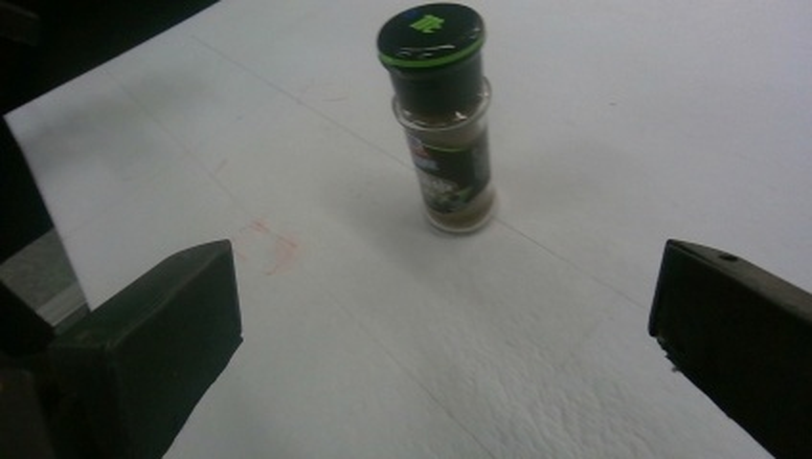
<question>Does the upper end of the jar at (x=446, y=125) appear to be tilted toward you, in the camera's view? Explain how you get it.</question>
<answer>Ends: upper (x=427, y=4); lower (x=462, y=233)
Axis, lower to upper (right, down, forward): [-0.19, -0.62, -0.76]
Result: Yes</answer>
